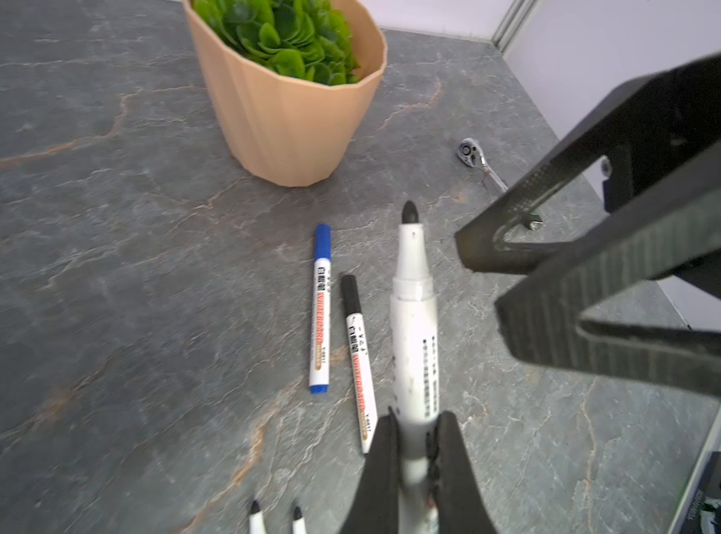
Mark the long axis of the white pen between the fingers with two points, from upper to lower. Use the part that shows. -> (412, 200) and (418, 533)
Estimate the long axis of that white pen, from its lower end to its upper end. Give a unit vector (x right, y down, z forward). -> (-0.01, -1.00, 0.03)
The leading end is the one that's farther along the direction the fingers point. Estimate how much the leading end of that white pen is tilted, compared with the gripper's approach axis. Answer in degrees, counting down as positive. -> -61
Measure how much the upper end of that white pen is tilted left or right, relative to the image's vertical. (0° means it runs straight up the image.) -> 1° left
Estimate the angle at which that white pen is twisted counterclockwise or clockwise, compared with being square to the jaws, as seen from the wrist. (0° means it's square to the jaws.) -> 1° counterclockwise
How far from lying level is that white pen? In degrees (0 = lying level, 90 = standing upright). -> 22°
